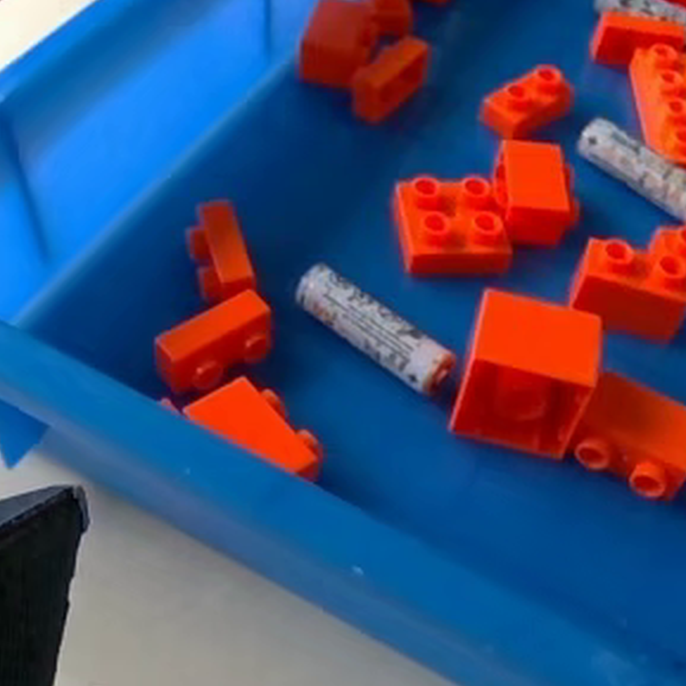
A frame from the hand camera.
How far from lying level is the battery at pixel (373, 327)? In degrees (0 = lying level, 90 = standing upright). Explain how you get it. Ends: right (444, 378); left (302, 276)
Axis, left to right (right, down, forward): x=0.76, y=0.56, z=-0.33
Up: x=0.12, y=-0.61, z=-0.78
Result: 0 degrees
